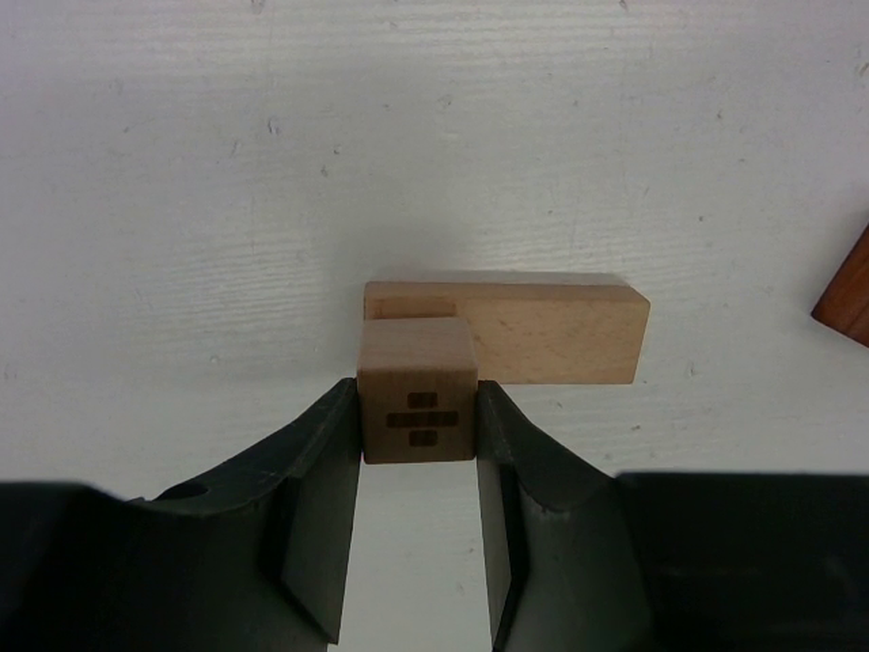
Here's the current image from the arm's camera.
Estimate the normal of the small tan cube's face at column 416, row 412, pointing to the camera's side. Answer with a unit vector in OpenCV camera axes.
[0.07, 0.35, -0.94]

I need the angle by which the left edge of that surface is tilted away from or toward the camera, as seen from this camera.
3° toward

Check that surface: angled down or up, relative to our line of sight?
down

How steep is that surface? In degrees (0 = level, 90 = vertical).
3°

